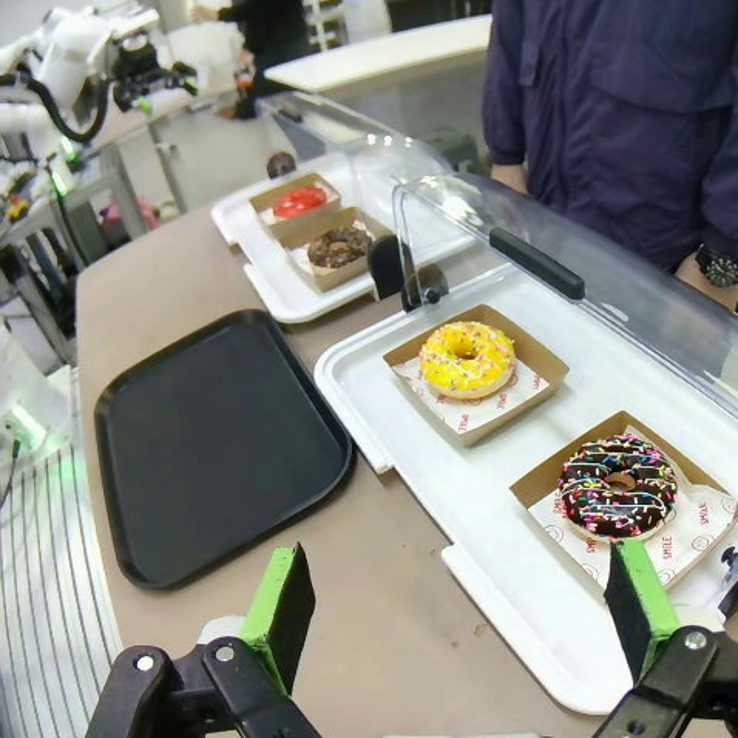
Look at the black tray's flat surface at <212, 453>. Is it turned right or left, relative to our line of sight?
Left
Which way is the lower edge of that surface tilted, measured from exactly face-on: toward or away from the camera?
Toward
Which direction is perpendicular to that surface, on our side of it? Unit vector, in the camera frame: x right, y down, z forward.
(-0.25, -0.70, -0.67)
